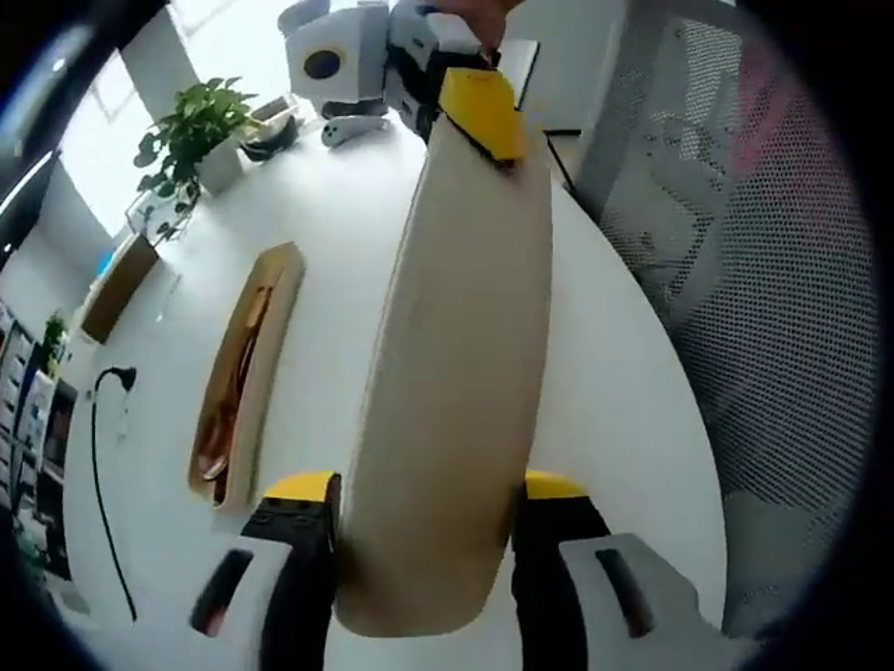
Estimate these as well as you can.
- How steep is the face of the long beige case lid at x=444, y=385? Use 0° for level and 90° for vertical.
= 35°.
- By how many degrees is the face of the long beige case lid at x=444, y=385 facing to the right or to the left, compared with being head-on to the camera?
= 14° right.
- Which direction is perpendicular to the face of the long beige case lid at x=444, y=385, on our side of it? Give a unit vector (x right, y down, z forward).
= [0.24, -0.10, -0.96]
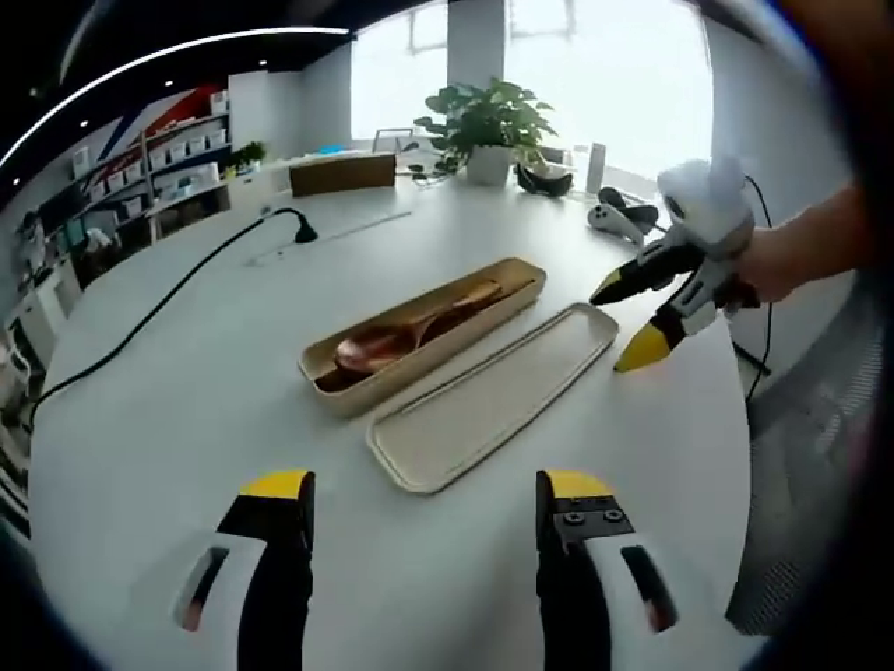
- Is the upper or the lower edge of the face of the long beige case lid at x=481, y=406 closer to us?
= Lower.
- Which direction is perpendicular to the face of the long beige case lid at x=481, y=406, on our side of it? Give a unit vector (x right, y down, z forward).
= [0.06, -0.78, -0.62]
